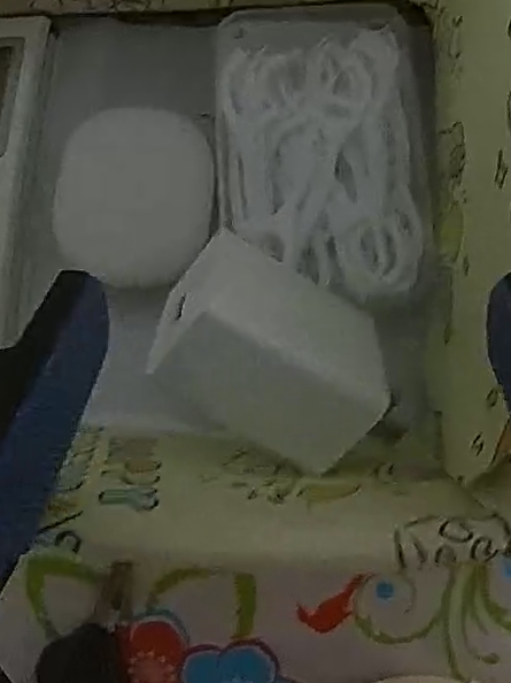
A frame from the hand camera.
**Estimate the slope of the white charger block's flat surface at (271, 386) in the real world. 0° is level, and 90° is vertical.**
34°

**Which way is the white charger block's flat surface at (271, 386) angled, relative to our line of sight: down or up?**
Down

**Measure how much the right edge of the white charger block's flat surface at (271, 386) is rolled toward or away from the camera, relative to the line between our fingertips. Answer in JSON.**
{"direction": "toward", "degrees": 7}

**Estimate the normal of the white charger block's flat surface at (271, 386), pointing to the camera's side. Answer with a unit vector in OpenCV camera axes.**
(-0.17, 0.55, -0.82)

